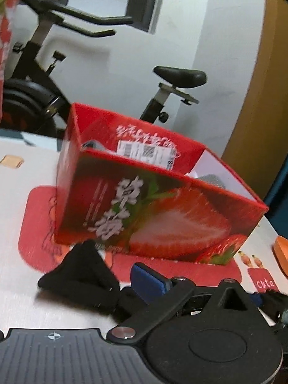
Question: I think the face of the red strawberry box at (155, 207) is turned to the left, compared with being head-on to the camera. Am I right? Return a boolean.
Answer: false

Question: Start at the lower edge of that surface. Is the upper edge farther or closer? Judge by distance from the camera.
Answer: closer

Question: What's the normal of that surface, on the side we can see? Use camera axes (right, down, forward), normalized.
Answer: x=0.26, y=0.54, z=-0.80

